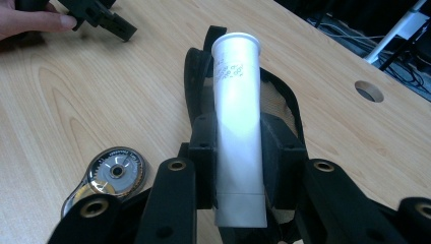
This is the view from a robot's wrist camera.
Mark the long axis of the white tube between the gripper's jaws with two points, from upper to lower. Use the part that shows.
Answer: (237, 32) and (240, 227)
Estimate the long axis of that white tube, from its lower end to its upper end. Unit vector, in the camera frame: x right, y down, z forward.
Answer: x=0.01, y=-0.96, z=0.29
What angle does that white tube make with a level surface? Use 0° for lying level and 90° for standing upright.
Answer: 20 degrees
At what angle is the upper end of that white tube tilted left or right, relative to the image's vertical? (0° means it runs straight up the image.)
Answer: 1 degree left
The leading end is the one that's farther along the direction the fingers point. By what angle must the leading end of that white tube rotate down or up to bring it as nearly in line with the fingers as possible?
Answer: turn it 55 degrees down
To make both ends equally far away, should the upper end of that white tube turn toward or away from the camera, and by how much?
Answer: turn it 18 degrees toward the camera
